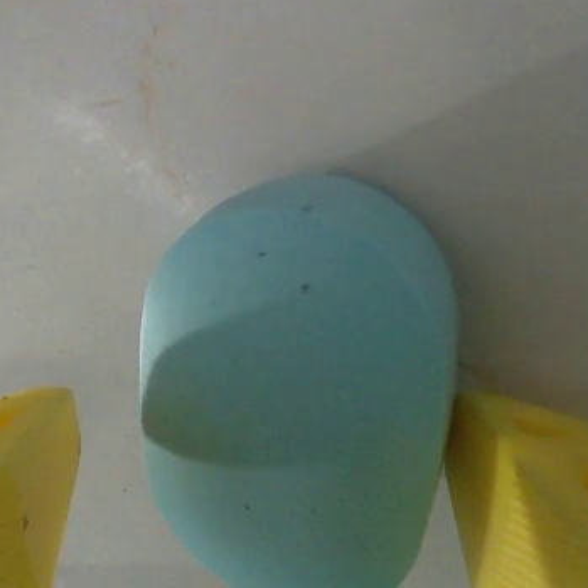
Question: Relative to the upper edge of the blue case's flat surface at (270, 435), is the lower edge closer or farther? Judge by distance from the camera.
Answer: Farther.

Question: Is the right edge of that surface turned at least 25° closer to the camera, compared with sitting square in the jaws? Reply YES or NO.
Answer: NO

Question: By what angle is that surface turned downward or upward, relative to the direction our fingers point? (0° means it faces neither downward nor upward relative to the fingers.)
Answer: 19° up.

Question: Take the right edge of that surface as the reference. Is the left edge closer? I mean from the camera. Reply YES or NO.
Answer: NO

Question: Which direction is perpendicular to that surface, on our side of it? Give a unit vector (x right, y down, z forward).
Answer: [-0.18, 0.29, -0.94]

